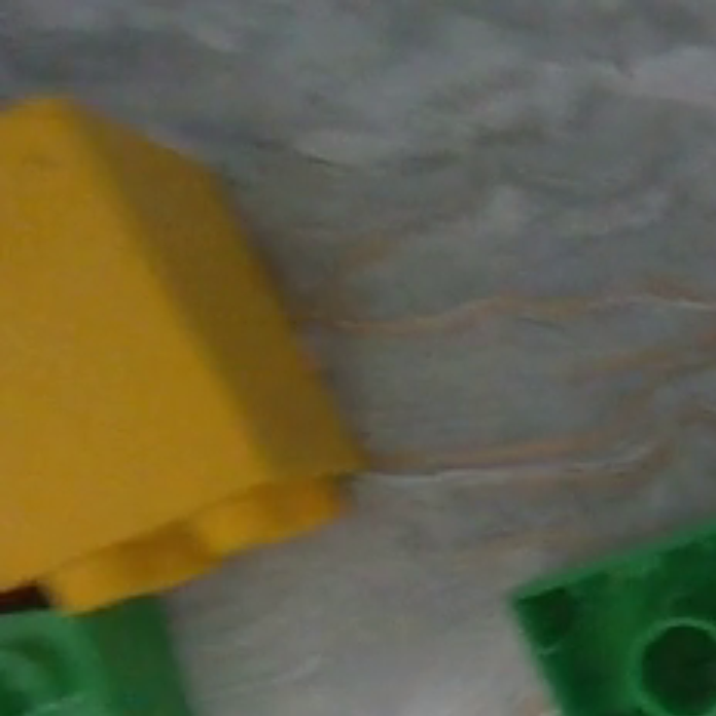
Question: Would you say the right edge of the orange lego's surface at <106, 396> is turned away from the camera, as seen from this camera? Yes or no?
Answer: no

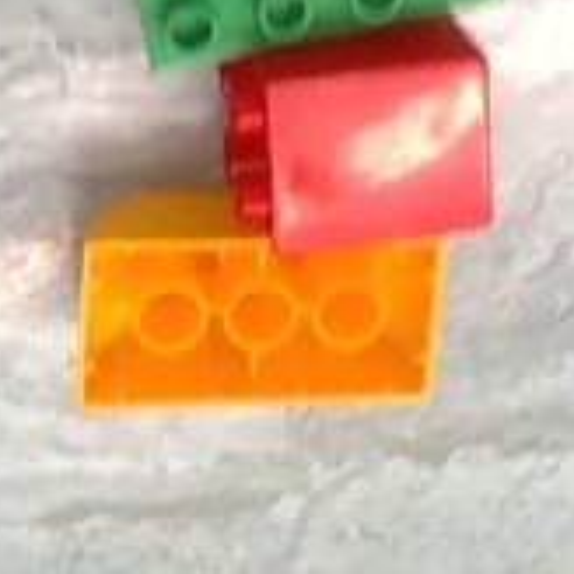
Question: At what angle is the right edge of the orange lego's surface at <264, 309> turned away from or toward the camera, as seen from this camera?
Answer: 8 deg away

